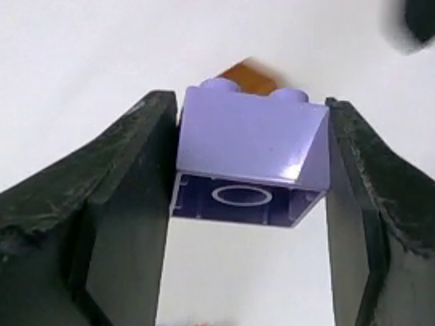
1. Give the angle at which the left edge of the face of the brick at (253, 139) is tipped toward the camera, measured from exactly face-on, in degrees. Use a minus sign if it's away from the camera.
5
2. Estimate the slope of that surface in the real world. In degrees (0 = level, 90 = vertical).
20°
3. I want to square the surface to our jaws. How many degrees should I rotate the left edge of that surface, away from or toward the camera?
turn it away from the camera by 6°
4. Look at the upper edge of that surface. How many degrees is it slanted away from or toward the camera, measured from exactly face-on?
away by 14°
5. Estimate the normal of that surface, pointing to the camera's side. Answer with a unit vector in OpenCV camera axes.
x=0.02, y=-0.21, z=-0.98
